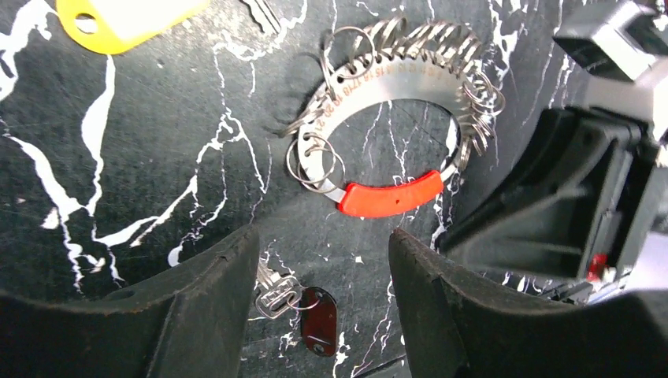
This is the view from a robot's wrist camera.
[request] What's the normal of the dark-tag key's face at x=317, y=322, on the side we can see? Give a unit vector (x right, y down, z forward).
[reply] [-0.40, 0.32, -0.86]
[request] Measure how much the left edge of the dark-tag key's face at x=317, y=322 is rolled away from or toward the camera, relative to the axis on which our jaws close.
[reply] Away from the camera by 25 deg
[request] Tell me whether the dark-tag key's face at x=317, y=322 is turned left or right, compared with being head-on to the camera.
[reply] Left
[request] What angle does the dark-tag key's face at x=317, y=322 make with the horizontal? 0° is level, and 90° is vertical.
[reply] 58 deg
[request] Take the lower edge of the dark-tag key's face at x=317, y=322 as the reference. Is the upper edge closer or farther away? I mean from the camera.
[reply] Closer
